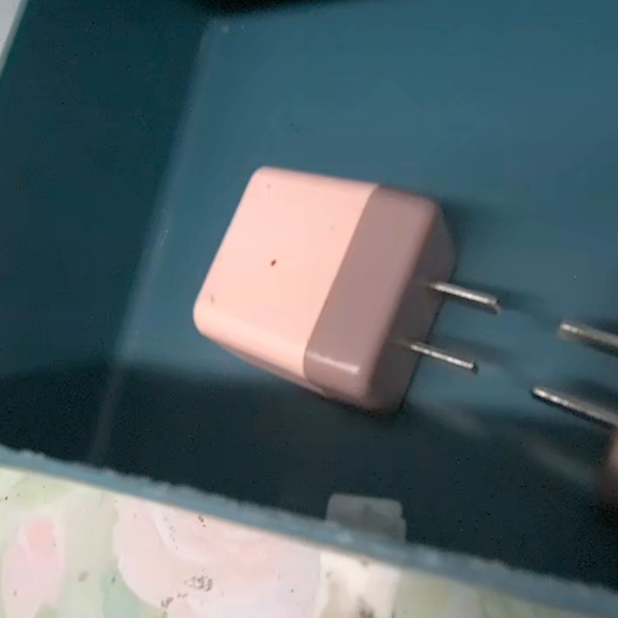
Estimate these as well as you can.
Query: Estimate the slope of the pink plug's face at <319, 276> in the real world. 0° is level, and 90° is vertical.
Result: 7 deg
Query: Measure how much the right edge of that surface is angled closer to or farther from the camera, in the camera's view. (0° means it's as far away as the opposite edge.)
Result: Closer to the camera by 20 deg
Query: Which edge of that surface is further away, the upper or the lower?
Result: The upper edge
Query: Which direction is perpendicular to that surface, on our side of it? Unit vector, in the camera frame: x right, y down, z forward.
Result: (-0.33, -0.30, -0.89)
